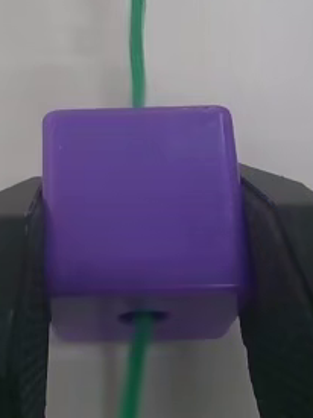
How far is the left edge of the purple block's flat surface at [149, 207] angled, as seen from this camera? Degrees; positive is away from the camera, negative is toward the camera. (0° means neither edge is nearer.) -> -3
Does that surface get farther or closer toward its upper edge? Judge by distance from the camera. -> Farther.
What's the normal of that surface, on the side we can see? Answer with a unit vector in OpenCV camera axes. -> [0.06, -0.31, -0.95]
